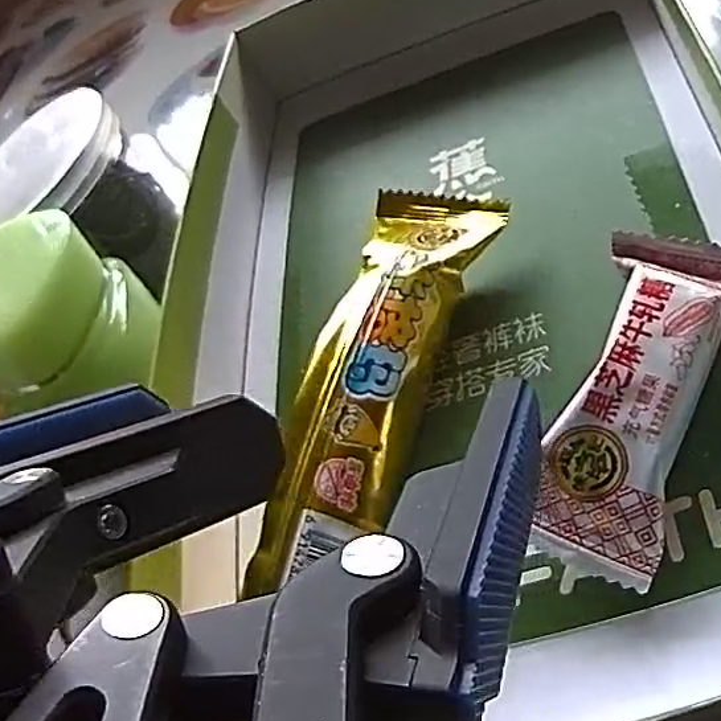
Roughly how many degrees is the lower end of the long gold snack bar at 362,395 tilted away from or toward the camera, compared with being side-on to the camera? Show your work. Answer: Ends: lower 281,613; upper 454,179
Axis, upper to lower (right, down, forward): [-0.37, 0.85, -0.38]
Result: 22° toward
